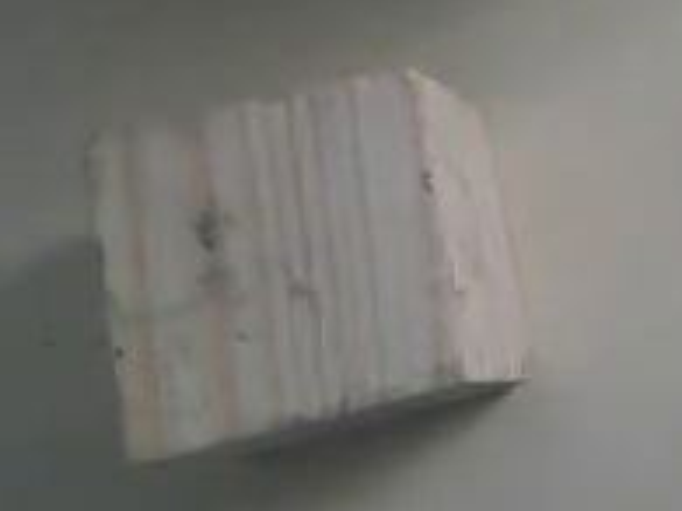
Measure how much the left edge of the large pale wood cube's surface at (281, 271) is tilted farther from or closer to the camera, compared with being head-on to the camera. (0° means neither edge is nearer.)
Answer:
Farther by 18°.
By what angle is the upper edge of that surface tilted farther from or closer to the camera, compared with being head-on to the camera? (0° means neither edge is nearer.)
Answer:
Farther by 6°.
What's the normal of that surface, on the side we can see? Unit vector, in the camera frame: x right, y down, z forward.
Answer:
[-0.28, -0.11, -0.95]
